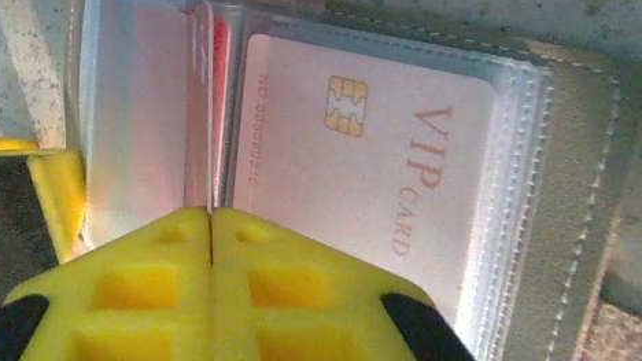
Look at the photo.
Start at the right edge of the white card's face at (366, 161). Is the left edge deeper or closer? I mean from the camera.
Deeper
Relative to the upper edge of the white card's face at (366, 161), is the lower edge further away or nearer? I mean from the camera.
Further away
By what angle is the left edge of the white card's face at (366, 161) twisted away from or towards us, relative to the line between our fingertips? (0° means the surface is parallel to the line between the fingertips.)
41 deg away from us
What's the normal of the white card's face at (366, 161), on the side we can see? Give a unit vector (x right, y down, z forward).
[-0.50, 0.24, -0.83]
